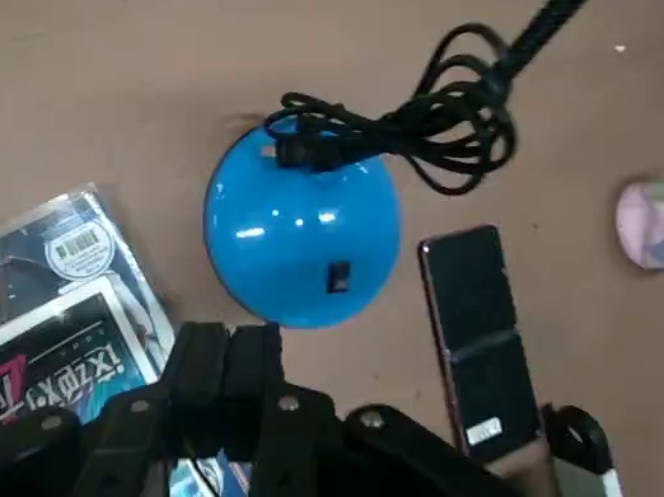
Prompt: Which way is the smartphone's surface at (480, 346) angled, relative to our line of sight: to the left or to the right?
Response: right

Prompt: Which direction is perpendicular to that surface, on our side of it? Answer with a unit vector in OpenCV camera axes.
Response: (0.48, -0.02, -0.88)

